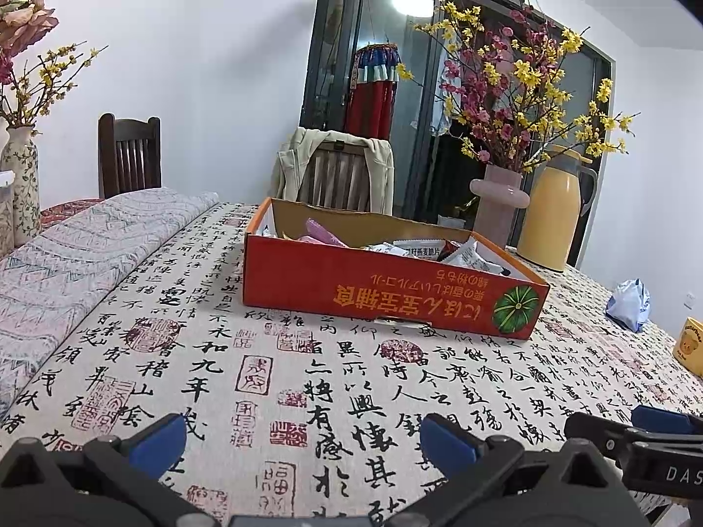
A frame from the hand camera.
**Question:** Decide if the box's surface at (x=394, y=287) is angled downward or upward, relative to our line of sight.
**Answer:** Down

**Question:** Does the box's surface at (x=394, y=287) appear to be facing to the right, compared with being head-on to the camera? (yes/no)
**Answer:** Yes

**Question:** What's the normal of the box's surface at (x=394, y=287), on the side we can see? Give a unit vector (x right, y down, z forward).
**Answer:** x=0.11, y=0.36, z=-0.93

